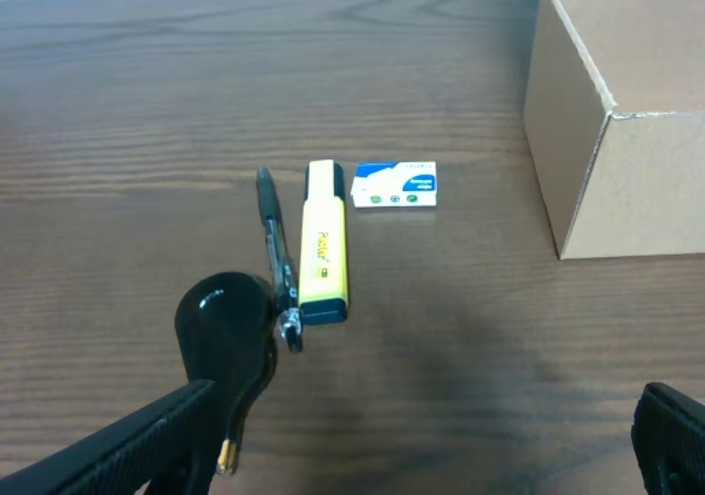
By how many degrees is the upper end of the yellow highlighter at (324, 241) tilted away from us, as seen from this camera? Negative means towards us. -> 40
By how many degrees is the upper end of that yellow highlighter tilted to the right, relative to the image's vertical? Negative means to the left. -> 1
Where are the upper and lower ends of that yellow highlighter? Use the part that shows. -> (325, 159) and (323, 323)
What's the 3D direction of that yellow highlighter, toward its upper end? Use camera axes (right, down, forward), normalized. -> (-0.03, -0.79, 0.61)
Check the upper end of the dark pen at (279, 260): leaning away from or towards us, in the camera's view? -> Away from us.
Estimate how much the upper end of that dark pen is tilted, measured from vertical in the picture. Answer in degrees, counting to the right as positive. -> -10
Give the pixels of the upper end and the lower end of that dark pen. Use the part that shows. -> (262, 166) and (296, 351)
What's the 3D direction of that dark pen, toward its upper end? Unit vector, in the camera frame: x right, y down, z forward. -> (-0.23, -0.72, 0.65)
